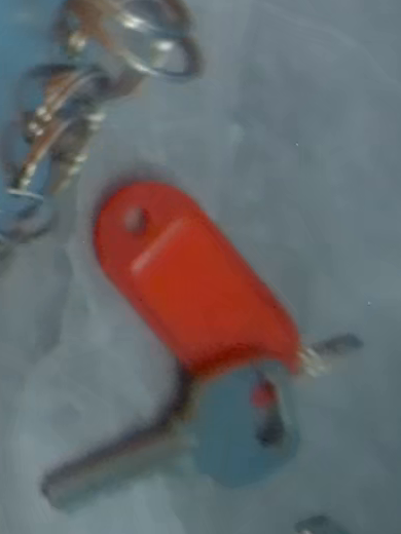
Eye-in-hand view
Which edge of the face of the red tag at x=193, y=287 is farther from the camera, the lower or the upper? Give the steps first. Normal (right, down, forward): x=0.68, y=0.30, z=-0.66
Result: the lower edge
